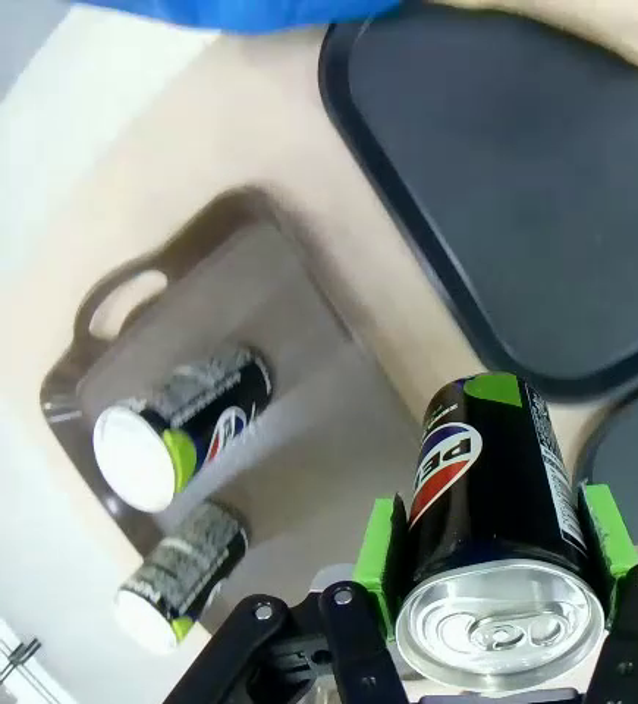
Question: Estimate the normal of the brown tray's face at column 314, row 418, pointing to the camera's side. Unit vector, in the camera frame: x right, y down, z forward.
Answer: [-0.36, 0.30, -0.89]

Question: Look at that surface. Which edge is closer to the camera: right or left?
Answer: The right edge

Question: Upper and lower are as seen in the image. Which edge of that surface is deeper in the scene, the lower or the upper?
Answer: The lower edge

